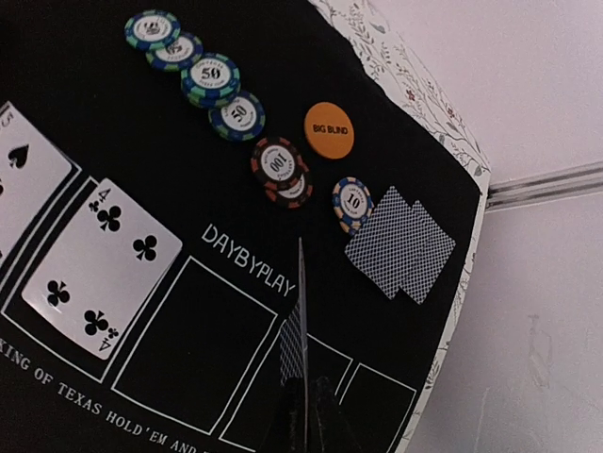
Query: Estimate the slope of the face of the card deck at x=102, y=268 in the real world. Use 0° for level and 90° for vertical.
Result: 0 degrees
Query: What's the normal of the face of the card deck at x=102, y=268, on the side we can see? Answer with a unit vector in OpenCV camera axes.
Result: [0.55, -0.12, -0.83]
